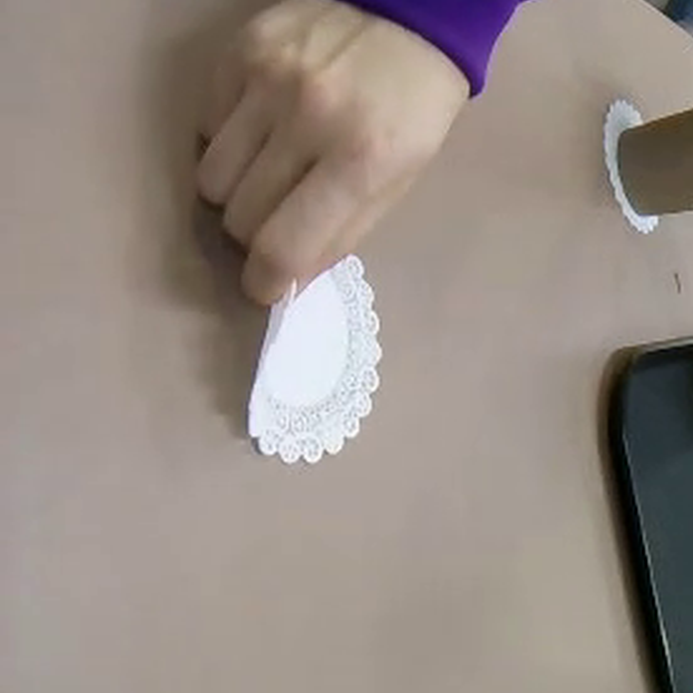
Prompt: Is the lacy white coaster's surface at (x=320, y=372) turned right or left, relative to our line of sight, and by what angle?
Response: Right by 47 degrees

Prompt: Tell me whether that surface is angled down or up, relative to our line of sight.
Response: Up

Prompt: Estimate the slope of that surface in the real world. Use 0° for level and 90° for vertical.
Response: 0 degrees

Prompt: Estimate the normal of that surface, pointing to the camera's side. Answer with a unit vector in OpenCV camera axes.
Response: [0.74, -0.17, -0.65]

